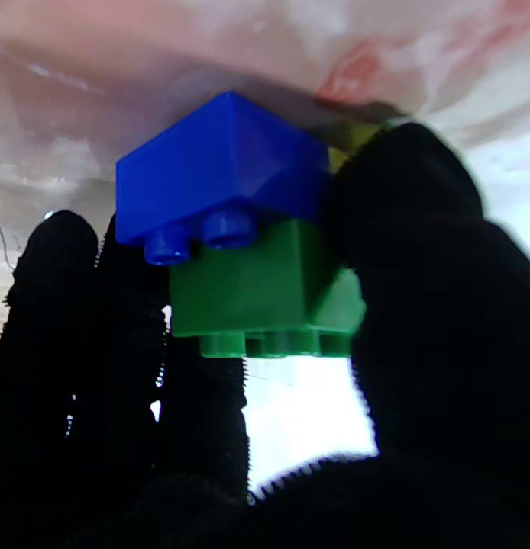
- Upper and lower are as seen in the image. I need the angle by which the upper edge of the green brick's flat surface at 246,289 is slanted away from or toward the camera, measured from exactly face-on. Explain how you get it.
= Normal (right, down, forward): (-0.48, -0.14, -0.87)
Result: Away by 8 degrees
